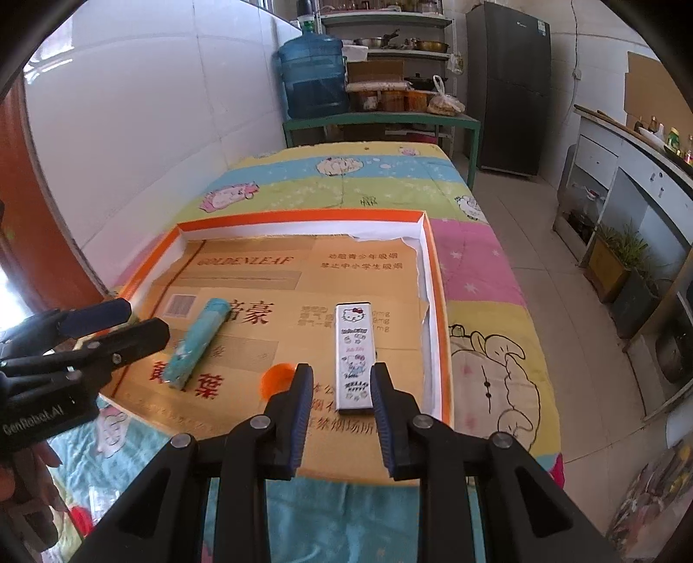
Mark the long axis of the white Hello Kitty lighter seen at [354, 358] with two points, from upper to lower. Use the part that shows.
[355, 302] and [352, 413]
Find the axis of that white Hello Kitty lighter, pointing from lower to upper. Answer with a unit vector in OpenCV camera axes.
[0.03, -0.72, 0.69]
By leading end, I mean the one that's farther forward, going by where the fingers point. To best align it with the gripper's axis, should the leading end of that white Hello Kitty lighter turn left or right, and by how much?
Turn it left by 3°
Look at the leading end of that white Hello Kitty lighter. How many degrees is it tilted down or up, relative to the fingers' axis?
Up by 36°
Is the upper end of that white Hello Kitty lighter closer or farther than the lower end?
Farther
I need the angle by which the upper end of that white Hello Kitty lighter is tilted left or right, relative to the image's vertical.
Right by 1°
